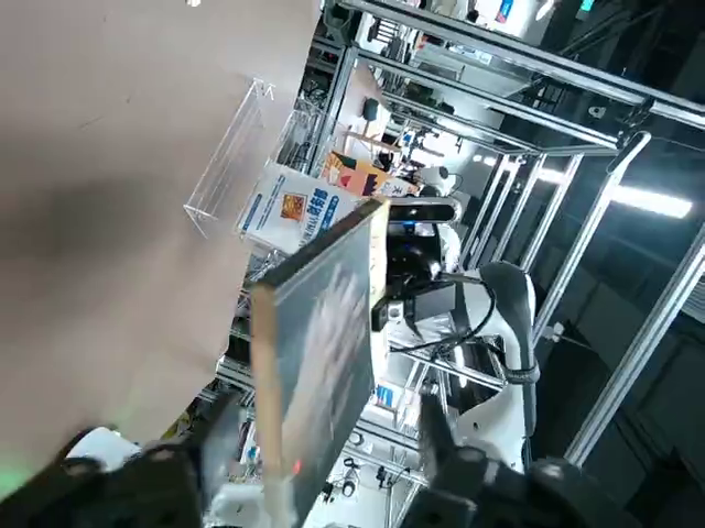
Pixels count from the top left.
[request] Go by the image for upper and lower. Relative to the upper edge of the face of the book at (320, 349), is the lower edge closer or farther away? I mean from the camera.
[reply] farther away
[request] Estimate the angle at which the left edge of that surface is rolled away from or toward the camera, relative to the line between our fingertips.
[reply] toward the camera by 73°
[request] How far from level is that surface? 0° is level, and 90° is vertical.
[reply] 20°
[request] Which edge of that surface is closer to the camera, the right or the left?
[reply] the left edge
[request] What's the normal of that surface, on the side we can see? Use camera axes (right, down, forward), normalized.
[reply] x=0.95, y=0.10, z=-0.29
